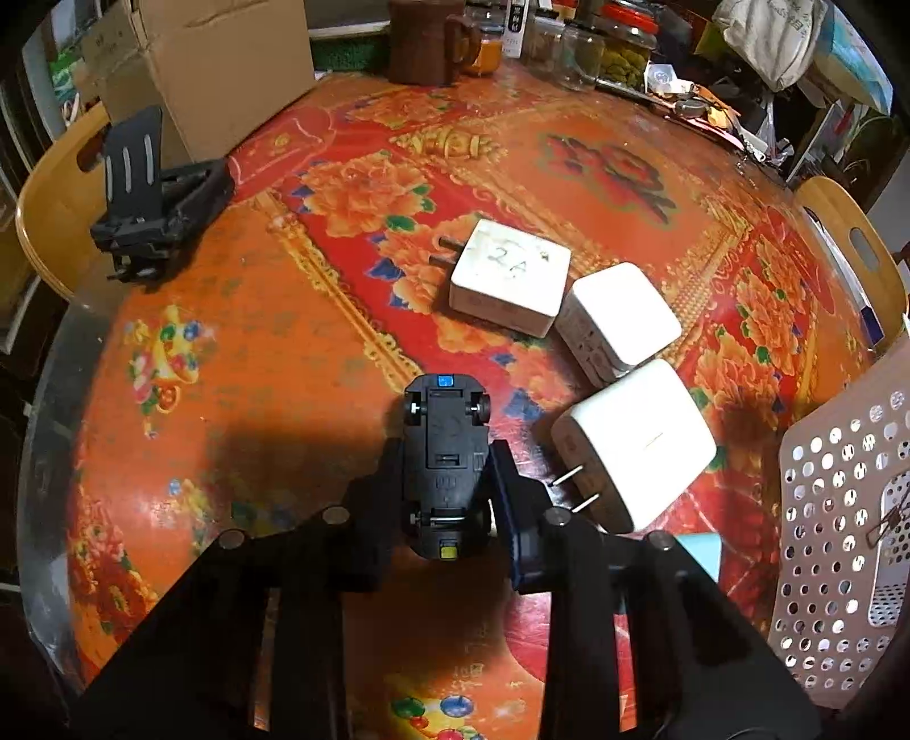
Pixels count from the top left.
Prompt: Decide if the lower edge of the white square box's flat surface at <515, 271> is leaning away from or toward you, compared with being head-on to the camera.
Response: toward

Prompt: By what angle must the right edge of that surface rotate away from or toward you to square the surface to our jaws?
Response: turn it 2 deg toward me

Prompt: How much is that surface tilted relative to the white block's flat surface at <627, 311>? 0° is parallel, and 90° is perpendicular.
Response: 2 deg

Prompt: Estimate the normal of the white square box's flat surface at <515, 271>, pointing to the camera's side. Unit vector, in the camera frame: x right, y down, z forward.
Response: x=0.06, y=-0.42, z=-0.90

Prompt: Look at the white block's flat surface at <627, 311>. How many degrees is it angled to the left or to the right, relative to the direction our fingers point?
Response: 3 deg right

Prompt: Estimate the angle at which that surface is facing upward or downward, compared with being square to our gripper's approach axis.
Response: 40 deg up

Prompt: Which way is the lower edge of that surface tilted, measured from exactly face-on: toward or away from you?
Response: toward

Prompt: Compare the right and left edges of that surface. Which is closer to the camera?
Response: left

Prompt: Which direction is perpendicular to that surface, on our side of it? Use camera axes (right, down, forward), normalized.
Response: x=0.08, y=-0.39, z=-0.92

